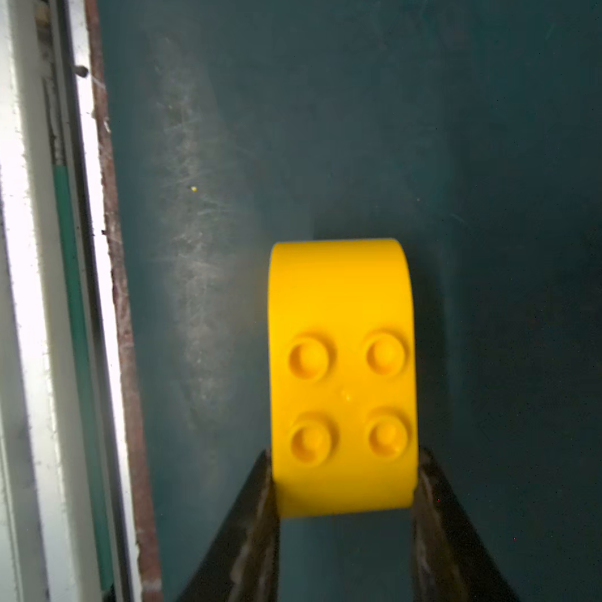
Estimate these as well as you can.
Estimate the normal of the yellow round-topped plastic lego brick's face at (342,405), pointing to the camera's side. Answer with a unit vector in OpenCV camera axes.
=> [-0.01, 0.04, -1.00]
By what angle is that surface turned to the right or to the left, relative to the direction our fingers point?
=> 5 deg to the right.
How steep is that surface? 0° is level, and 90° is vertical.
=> 6 deg.
